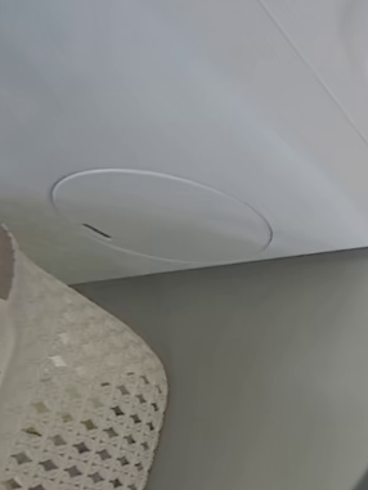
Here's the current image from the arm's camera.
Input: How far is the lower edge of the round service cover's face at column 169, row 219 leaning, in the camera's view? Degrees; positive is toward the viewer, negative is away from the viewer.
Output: -62
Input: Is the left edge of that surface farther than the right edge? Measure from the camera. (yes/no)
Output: yes
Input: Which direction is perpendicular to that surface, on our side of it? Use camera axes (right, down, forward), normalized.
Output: x=-0.24, y=0.87, z=-0.44
